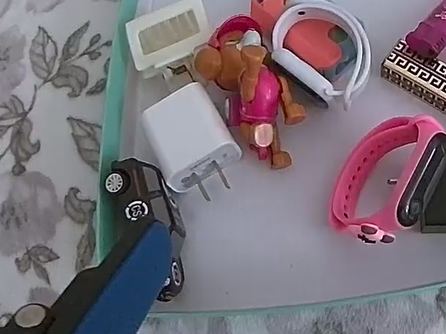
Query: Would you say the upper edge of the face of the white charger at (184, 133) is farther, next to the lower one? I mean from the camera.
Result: Yep.
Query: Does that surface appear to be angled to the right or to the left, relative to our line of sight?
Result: To the left.
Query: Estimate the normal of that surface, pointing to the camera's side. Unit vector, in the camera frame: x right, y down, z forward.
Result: (-0.25, -0.32, -0.91)
